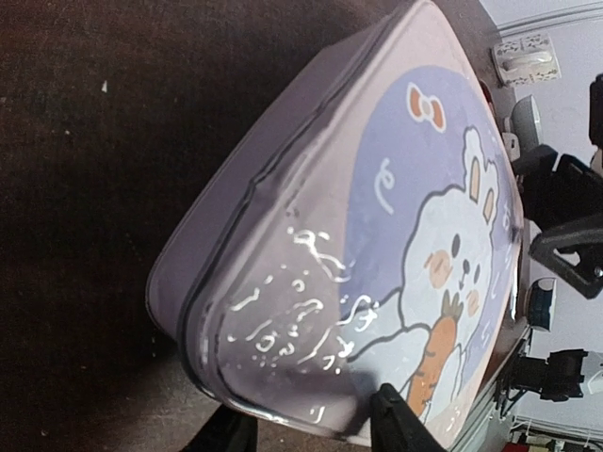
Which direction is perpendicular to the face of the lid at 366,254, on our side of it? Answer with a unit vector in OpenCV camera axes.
x=0.58, y=0.01, z=-0.81
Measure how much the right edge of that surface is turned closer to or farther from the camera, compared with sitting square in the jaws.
farther by 38 degrees
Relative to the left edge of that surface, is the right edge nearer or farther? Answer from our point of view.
farther
